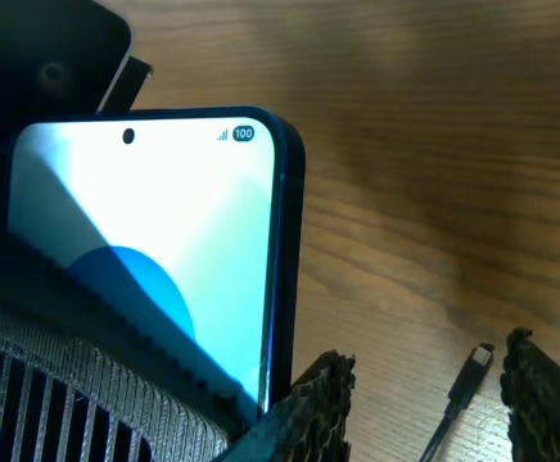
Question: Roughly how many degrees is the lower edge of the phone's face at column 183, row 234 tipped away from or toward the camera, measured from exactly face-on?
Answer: Toward the camera by 5 degrees.

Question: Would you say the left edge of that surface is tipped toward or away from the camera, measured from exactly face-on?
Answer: Away from the camera.

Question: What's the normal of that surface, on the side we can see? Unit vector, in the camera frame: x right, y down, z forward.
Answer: (-0.58, -0.06, -0.82)

